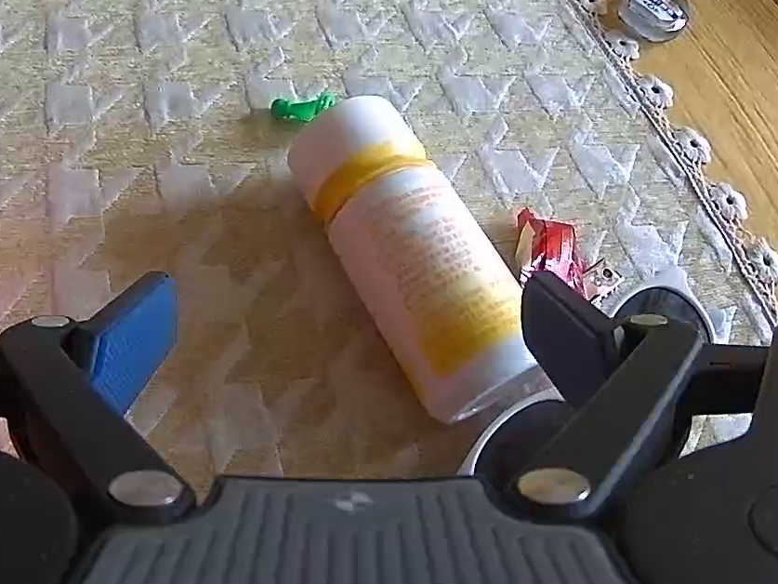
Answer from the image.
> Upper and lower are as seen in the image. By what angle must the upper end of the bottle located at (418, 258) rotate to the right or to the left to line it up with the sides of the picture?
turn it to the right by 28 degrees
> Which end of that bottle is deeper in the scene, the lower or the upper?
the upper end
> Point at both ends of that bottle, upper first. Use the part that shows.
(336, 103) and (500, 411)
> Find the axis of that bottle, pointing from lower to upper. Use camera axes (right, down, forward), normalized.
[-0.43, -0.85, 0.31]
